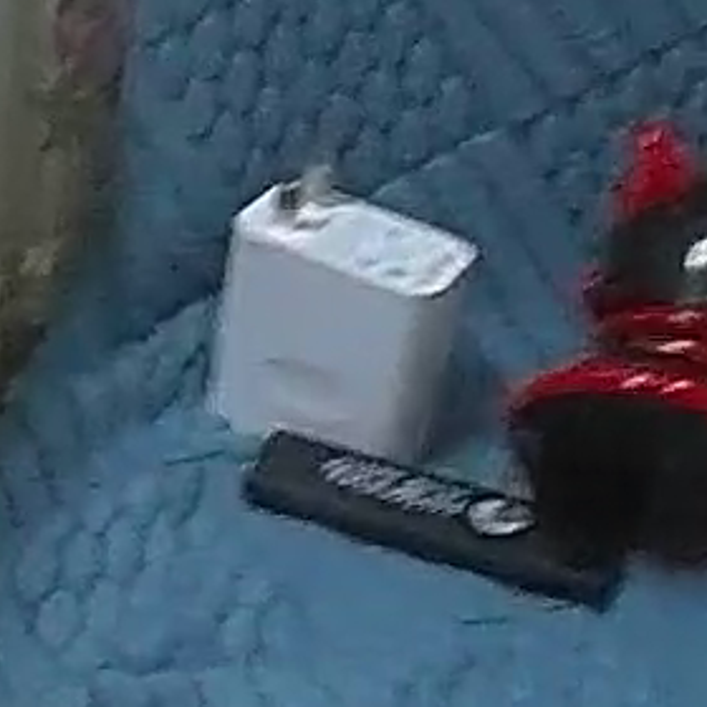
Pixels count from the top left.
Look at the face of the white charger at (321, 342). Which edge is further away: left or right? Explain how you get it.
Normal (right, down, forward): (-0.43, 0.39, -0.81)
Result: Left
